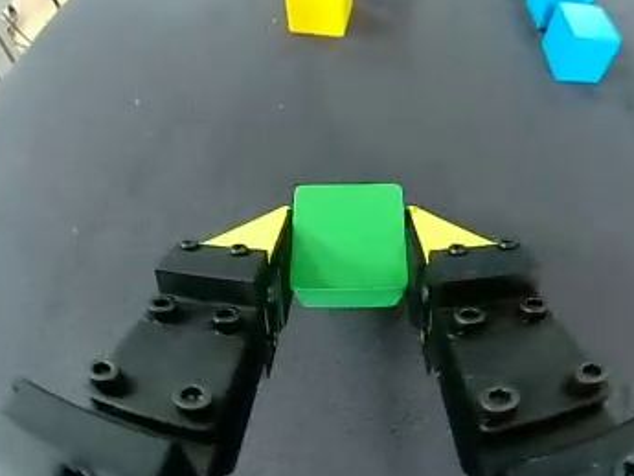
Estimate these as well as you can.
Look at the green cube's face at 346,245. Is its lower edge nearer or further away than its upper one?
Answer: Nearer.
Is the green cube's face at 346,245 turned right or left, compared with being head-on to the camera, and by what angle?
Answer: 2° left.
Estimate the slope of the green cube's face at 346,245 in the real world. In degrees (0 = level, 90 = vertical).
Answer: 3°.
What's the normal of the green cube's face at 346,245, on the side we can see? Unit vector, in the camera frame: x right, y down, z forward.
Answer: x=-0.10, y=-0.31, z=-0.95
